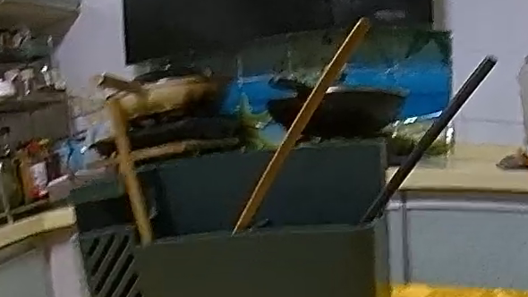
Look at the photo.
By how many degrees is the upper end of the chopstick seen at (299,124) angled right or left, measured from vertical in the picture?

Right by 31°

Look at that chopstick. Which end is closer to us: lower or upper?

The upper end

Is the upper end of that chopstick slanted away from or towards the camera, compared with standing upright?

Towards the camera

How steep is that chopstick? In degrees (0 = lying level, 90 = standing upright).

53°

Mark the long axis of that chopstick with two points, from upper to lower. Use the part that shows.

(367,19) and (237,234)

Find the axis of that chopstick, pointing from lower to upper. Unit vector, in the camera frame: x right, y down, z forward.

x=0.43, y=-0.85, z=-0.30

